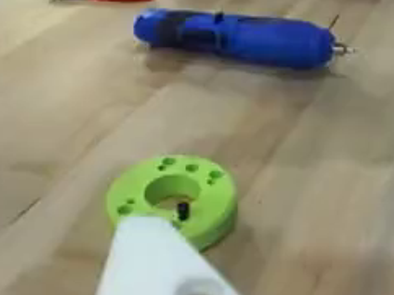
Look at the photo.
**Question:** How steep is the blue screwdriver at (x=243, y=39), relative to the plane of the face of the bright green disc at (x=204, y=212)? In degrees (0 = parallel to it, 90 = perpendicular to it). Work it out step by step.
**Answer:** Ends: left (x=134, y=23); right (x=350, y=54)
Axis, right to left (right, down, forward): [-0.91, -0.18, 0.37]
Other normal: [-0.06, -0.80, -0.60]
Result: 1 degree

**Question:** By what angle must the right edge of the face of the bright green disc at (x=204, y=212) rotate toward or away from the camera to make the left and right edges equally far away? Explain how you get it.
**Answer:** Normal (right, down, forward): [-0.06, -0.80, -0.60]
Result: Turn it 5 degrees away from the camera

